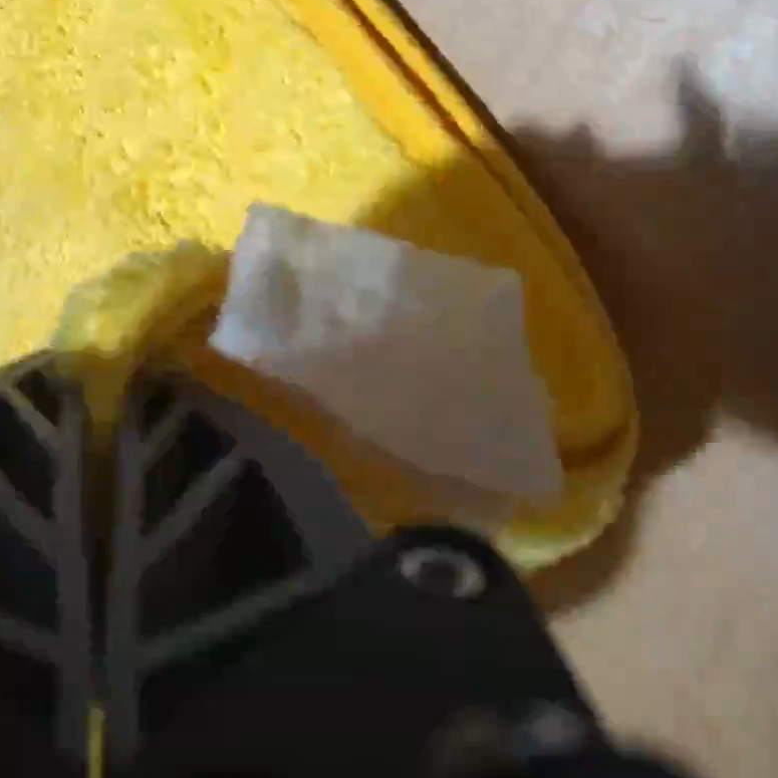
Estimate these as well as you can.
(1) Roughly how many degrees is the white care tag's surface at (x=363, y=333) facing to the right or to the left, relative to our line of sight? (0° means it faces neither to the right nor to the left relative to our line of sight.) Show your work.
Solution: Normal (right, down, forward): x=0.20, y=-0.25, z=-0.95
Result: right by 11 degrees
